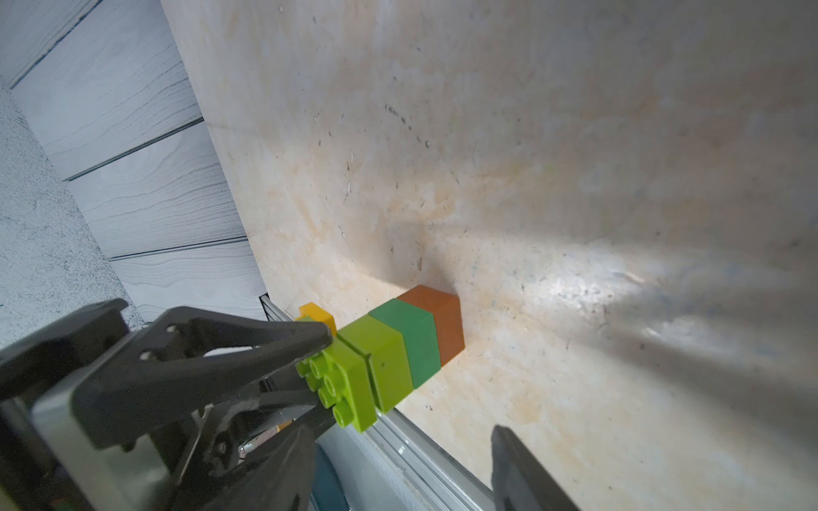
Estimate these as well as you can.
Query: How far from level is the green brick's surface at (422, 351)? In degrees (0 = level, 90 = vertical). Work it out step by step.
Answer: Normal (right, down, forward): (0.63, 0.09, -0.77)
Up: (-0.75, 0.33, -0.58)
Result: 90 degrees
